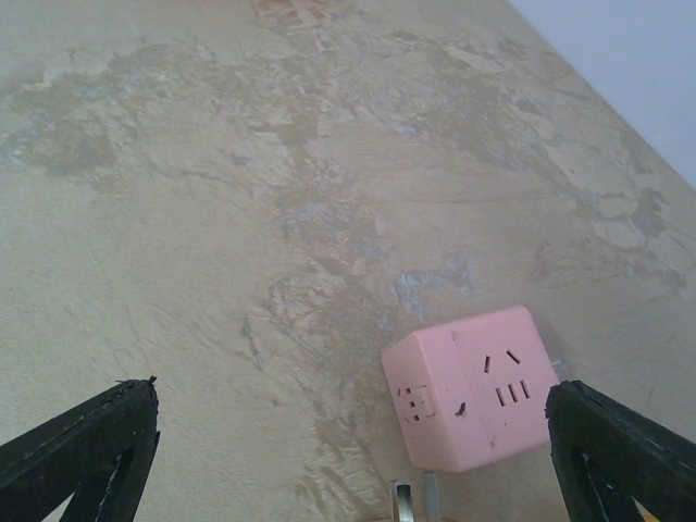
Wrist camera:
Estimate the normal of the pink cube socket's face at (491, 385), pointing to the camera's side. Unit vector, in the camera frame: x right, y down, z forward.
[0.18, -0.39, -0.90]
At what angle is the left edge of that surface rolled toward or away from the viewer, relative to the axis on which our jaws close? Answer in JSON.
{"direction": "toward", "degrees": 11}
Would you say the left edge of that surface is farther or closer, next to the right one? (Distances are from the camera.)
Closer.
